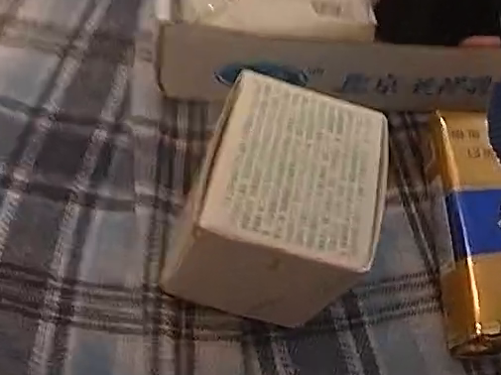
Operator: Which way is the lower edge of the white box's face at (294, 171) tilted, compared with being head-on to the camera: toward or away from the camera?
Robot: toward
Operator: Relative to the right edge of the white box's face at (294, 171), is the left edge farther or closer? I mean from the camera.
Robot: closer
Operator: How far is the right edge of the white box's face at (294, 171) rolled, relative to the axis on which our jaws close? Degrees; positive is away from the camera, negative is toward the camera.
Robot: 14
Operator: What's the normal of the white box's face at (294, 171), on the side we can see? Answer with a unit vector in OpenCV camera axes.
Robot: x=0.27, y=-0.46, z=-0.85
